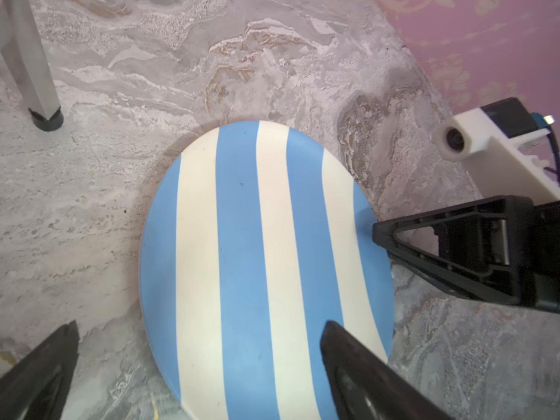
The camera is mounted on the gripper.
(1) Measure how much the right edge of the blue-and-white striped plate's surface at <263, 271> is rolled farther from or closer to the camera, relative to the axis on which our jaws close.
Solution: farther by 20°
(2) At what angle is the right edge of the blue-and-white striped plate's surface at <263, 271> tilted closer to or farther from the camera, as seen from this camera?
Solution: farther by 34°
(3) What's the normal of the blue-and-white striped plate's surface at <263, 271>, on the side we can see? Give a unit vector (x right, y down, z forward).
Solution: [0.60, -0.25, -0.76]
